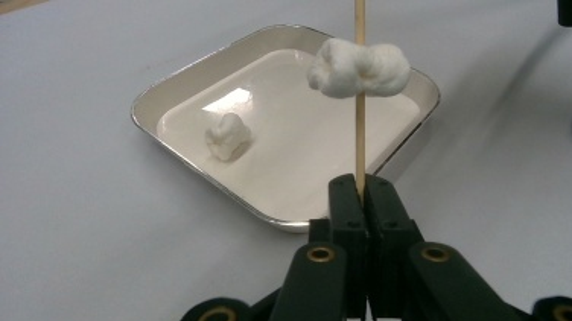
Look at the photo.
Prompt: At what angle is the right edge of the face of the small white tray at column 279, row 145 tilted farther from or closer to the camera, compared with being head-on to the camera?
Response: 6 degrees closer.

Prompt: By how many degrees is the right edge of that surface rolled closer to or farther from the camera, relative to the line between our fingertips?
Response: 1 degree farther.

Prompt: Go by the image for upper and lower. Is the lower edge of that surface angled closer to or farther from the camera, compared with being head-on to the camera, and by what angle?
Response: 46 degrees closer.

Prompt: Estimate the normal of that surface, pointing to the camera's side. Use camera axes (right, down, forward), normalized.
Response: (-0.06, -0.68, -0.73)

